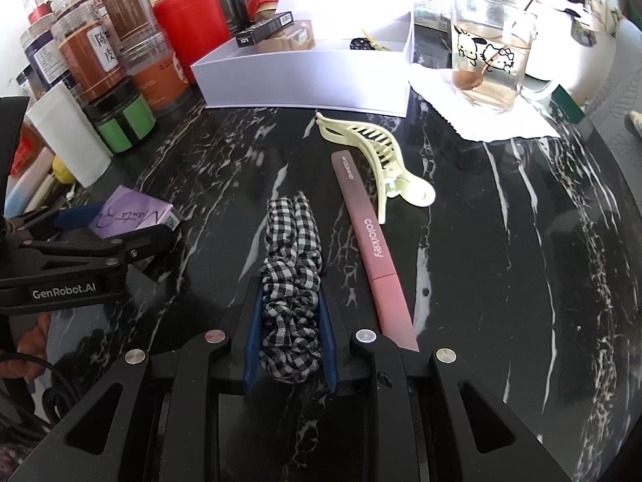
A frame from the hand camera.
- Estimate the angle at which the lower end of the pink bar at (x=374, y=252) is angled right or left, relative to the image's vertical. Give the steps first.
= Ends: lower (x=402, y=355); upper (x=339, y=151)
Result: 17° right
